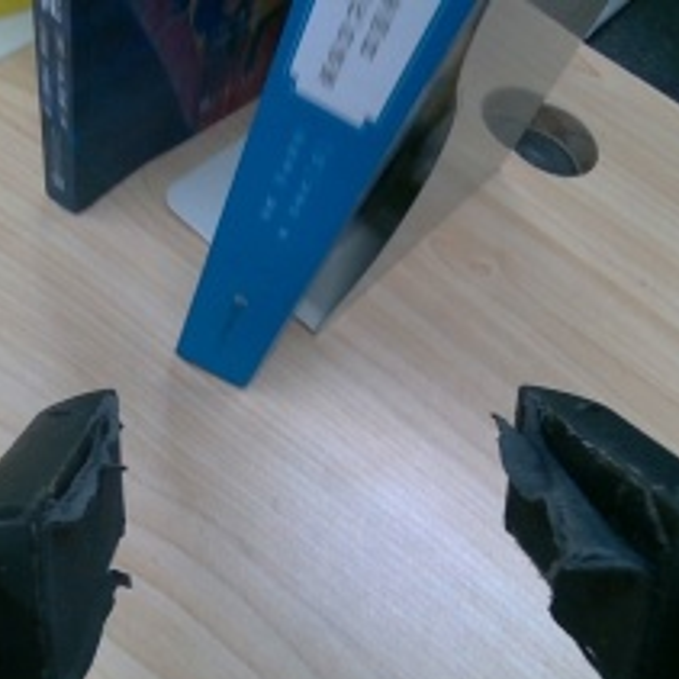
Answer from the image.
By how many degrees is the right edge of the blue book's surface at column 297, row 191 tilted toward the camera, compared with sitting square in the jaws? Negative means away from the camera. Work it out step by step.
Normal (right, down, forward): [-0.36, 0.74, -0.57]
Line between the fingertips: [0.99, 0.01, 0.12]
Result: 25

